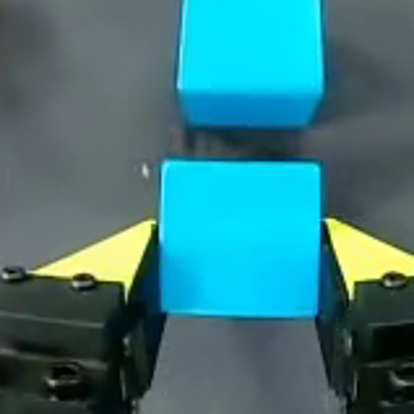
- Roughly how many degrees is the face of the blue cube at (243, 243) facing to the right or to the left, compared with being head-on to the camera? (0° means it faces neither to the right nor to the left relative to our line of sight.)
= To the left by 1°.
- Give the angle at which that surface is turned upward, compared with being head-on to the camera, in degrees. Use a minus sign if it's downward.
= 3
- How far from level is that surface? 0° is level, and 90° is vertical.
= 2°.
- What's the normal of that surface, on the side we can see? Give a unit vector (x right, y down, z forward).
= (-0.07, -0.11, -0.99)
